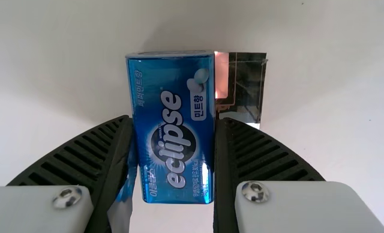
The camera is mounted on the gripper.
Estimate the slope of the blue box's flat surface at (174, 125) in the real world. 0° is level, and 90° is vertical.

5°.

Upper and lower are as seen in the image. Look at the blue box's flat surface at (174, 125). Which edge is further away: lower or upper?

The lower edge.

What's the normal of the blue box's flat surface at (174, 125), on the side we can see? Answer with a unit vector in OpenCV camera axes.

x=-0.05, y=0.37, z=-0.93

